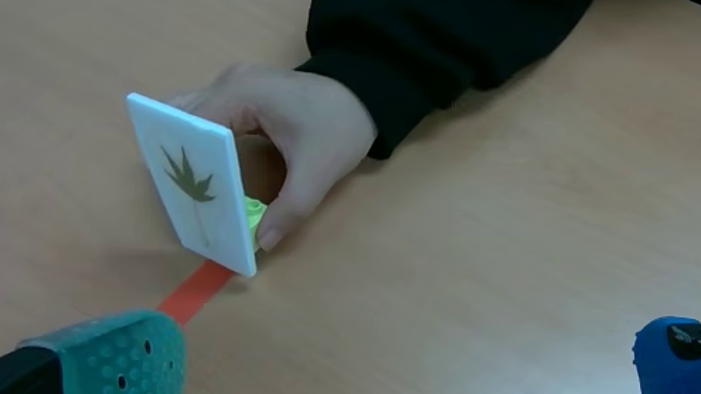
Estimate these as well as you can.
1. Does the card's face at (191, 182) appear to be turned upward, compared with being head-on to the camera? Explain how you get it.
Normal (right, down, forward): (-0.52, 0.53, -0.67)
Result: no
